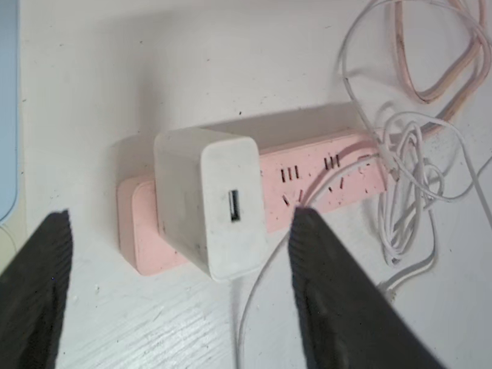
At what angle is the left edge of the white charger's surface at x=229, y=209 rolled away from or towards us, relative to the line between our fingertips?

towards by 28 deg

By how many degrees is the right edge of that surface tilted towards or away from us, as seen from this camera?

away by 35 deg

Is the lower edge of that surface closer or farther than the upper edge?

farther

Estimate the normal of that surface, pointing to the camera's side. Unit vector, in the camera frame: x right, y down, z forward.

[0.59, 0.13, -0.80]

